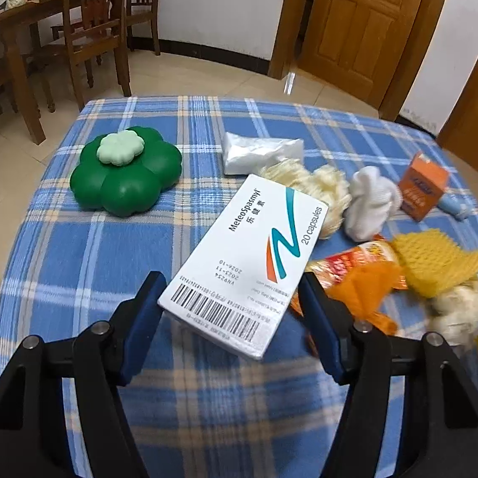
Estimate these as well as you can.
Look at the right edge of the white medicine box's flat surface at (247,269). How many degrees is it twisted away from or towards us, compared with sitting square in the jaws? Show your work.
Normal (right, down, forward): (0.04, -0.51, -0.86)
Line between the fingertips: (1.00, 0.00, 0.03)
Result: 1° away

